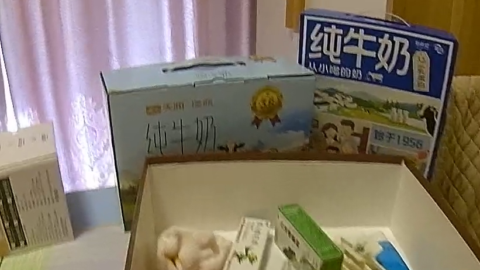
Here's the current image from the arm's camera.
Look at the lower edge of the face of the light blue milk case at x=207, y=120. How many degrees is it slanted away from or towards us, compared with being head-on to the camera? away from us by 20 degrees
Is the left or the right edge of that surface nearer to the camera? the left edge
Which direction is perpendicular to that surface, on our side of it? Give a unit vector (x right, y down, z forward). (0.35, 0.36, -0.86)
